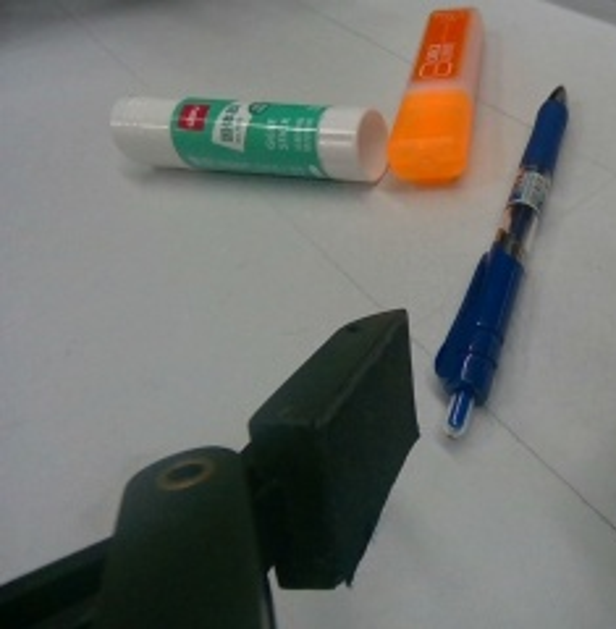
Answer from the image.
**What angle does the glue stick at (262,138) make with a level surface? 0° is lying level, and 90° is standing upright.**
1 degree.

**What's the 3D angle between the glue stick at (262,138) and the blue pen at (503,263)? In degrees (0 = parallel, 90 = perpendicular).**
87 degrees.

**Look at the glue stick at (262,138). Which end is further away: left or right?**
The left end.

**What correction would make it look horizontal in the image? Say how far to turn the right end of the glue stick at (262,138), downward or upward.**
Turn it upward by 3 degrees.

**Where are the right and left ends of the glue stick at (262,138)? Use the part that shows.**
(386,145) and (111,130)

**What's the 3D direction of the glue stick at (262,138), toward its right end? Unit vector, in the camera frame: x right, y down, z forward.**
x=0.85, y=0.10, z=-0.51

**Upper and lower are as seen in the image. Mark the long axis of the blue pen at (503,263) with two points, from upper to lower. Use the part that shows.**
(564,88) and (443,433)

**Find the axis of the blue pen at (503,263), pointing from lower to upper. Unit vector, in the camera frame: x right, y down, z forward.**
x=0.42, y=-0.79, z=0.44

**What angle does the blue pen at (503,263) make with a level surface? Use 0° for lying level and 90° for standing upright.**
0 degrees.

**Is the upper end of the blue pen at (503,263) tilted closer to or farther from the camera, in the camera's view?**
Farther from the camera.

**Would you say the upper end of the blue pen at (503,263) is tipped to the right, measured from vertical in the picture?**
Yes.

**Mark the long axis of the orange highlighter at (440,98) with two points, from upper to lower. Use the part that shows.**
(458,3) and (424,185)

